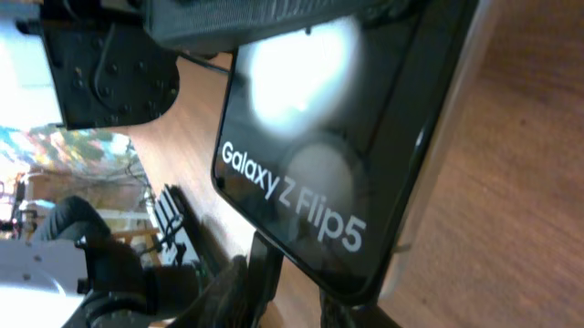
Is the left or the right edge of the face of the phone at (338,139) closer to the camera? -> right
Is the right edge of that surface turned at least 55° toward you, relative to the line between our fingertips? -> no
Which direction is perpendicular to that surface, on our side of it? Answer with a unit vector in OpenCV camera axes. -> x=-0.70, y=0.00, z=-0.72
